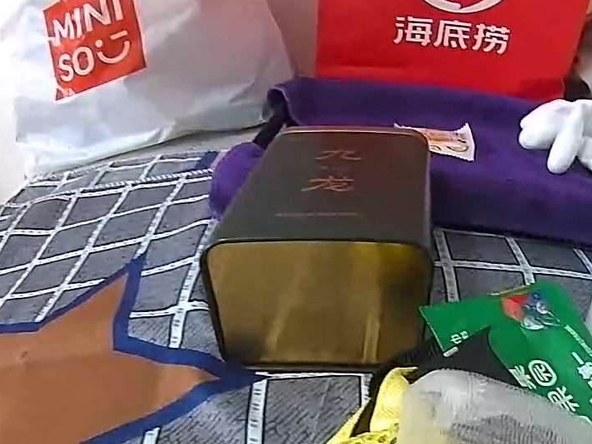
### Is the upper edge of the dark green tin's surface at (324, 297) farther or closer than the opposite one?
closer

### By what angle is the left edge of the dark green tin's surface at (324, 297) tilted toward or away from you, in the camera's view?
8° away from me

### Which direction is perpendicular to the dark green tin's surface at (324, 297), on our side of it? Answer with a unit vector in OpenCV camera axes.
(-0.17, 0.50, -0.85)

